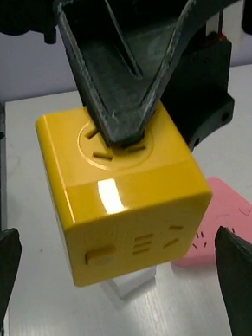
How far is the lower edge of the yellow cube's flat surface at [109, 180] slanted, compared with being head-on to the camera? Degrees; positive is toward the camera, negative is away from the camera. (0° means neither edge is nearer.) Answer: 33
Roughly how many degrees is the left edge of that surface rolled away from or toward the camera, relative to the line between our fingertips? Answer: 3 degrees toward
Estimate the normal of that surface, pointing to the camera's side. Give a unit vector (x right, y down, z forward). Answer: [0.03, -0.58, -0.81]
